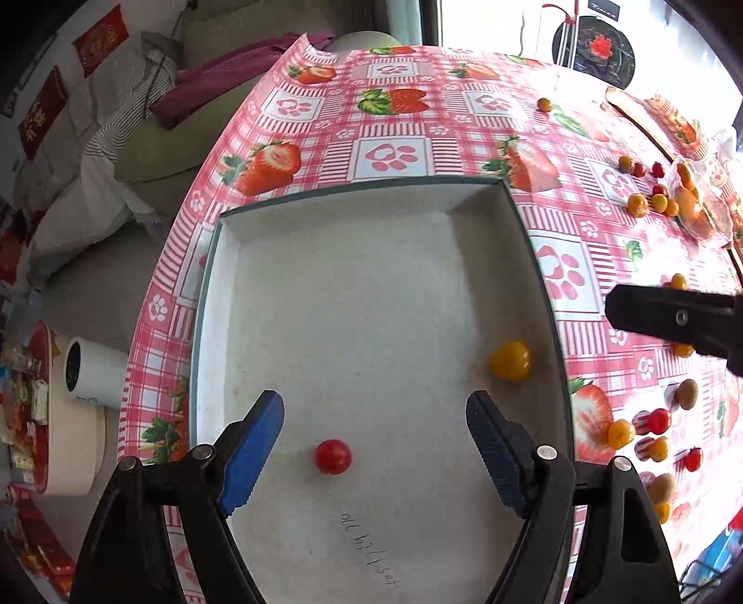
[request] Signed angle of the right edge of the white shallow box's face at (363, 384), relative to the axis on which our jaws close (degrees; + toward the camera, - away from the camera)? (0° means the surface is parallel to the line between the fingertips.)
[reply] 7
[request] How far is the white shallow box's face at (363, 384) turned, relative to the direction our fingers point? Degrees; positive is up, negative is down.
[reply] 35
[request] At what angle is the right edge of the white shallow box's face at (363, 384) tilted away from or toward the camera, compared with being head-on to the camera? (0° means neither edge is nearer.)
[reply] 9 degrees toward
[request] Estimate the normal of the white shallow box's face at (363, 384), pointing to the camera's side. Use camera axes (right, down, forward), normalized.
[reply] (-0.12, -0.39, -0.91)
